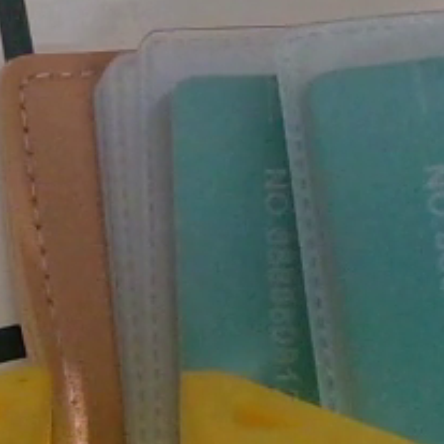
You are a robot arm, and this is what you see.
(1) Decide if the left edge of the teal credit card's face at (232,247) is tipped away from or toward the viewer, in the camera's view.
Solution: Toward the viewer
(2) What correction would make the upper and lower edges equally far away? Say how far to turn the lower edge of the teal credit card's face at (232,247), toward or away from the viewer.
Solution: Turn it 6° away from the viewer
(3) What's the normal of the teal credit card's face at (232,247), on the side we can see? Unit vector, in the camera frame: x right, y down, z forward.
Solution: (0.20, -0.14, -0.97)
